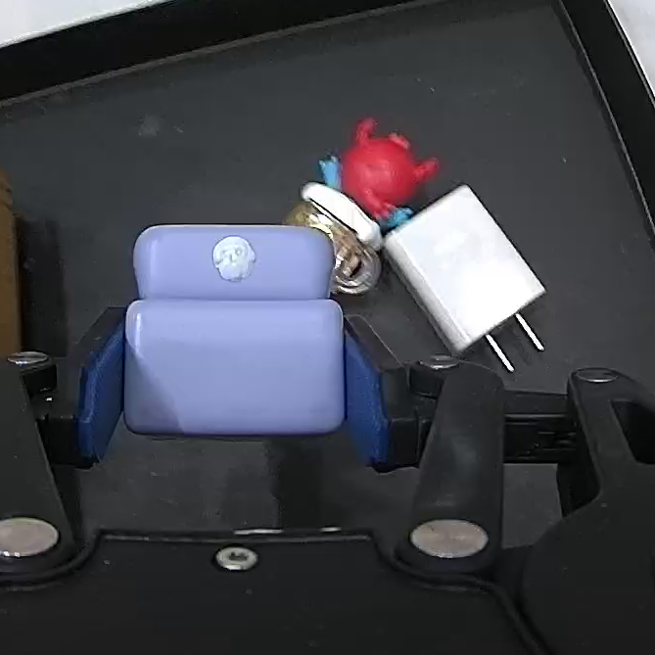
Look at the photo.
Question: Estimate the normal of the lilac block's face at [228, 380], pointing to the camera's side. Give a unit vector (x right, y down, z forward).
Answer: [0.08, 0.09, -0.99]

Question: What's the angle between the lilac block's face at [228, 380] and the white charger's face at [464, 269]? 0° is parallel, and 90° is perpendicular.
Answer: 20 deg

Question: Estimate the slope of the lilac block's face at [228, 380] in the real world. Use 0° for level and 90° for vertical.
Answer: 25 deg

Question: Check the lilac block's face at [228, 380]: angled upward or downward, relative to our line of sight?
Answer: Down

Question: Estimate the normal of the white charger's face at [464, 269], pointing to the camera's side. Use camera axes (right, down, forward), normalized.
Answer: [-0.07, -0.23, -0.97]

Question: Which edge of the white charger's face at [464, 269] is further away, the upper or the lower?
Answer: Upper

